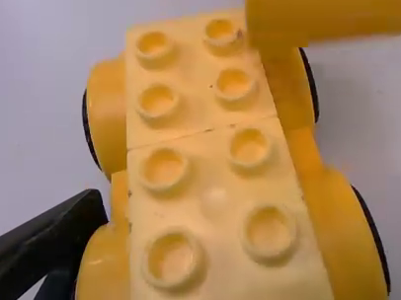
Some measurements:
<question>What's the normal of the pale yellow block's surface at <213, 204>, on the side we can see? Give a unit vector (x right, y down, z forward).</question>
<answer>[-0.18, -0.43, -0.89]</answer>
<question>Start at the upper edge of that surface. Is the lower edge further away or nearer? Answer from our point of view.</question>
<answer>nearer</answer>
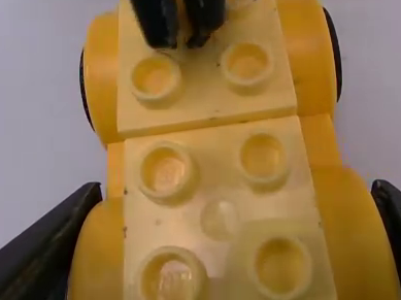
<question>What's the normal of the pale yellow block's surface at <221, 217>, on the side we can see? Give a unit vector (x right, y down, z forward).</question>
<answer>[-0.15, -0.24, -0.96]</answer>
